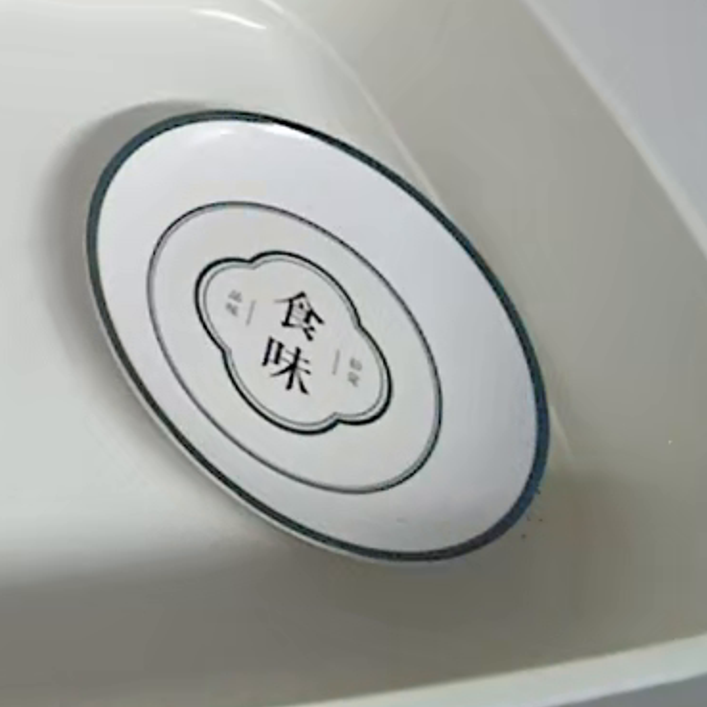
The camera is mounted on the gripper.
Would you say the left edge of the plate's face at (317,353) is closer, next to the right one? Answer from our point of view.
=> yes
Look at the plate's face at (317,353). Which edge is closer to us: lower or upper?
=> lower
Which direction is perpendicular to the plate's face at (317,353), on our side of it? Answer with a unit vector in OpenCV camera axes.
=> x=0.54, y=-0.45, z=-0.71
